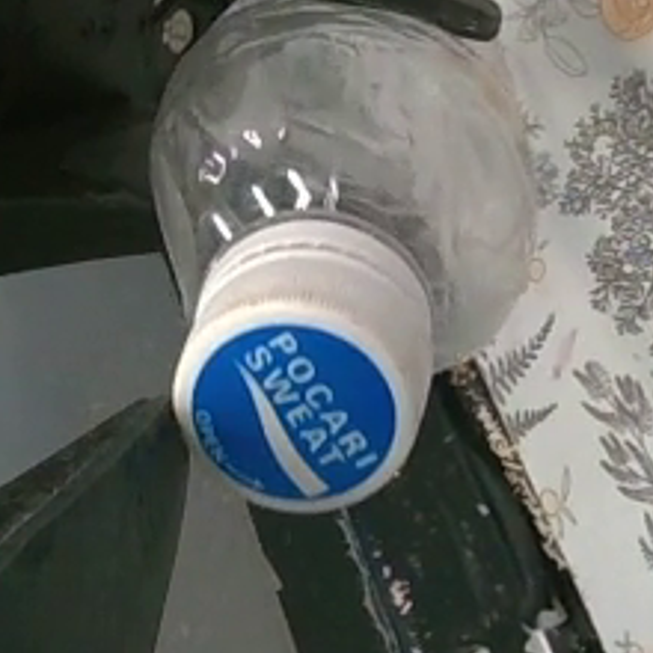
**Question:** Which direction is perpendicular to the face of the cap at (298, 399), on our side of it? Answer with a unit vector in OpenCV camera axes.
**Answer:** x=-0.14, y=0.40, z=-0.91

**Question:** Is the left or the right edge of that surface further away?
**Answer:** the left edge

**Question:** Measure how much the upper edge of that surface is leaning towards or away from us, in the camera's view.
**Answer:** towards us by 28 degrees

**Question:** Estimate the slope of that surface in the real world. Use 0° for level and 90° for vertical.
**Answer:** 48 degrees

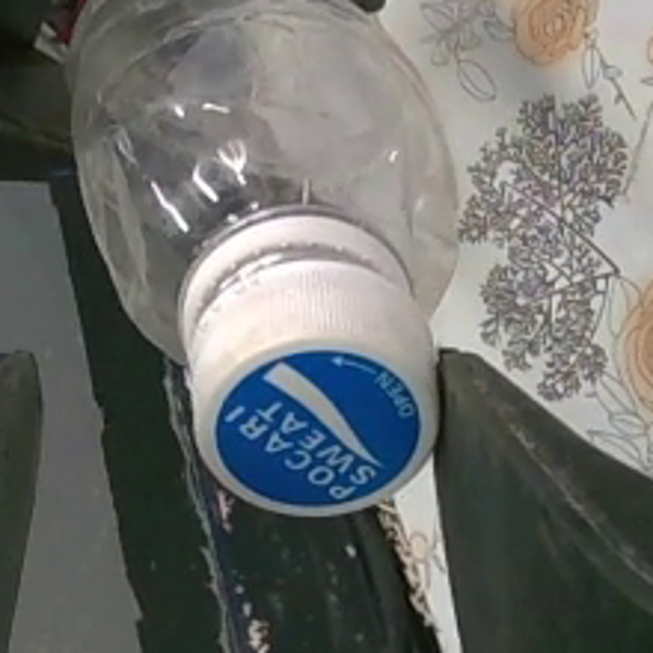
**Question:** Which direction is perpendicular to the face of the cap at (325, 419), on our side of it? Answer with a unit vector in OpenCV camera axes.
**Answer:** x=0.11, y=0.54, z=-0.83

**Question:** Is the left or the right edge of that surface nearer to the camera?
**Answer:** the left edge

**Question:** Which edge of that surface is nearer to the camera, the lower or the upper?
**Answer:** the upper edge

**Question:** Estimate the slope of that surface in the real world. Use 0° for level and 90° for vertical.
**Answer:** 68 degrees

